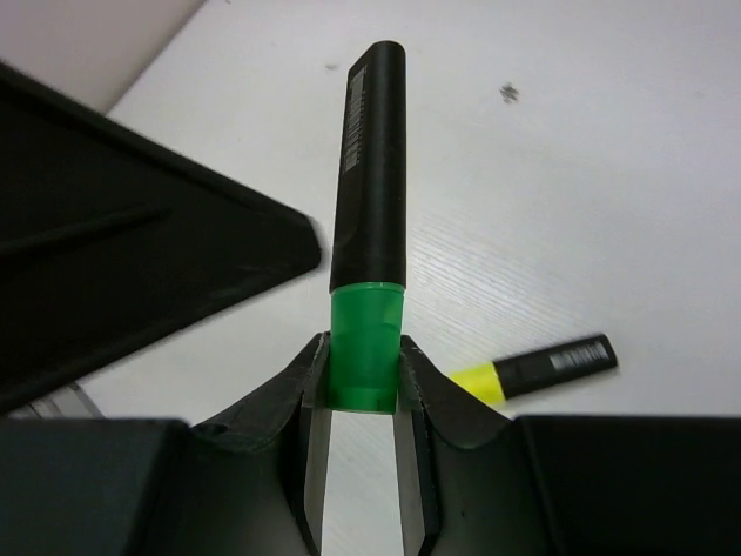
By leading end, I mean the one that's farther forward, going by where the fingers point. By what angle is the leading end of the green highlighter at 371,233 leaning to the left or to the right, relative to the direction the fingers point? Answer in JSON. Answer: {"direction": "right", "degrees": 4}
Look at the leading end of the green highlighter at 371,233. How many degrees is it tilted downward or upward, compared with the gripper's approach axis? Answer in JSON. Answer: {"direction": "up", "degrees": 26}
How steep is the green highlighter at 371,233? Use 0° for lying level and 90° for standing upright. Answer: 8 deg
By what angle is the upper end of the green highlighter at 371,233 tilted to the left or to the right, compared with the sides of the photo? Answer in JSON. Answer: {"direction": "right", "degrees": 4}
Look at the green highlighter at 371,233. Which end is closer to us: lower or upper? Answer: Lower
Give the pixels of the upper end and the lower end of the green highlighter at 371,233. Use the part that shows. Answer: 383,41 and 359,412
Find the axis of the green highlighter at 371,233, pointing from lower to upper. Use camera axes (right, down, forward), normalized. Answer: x=0.06, y=-0.96, z=0.27
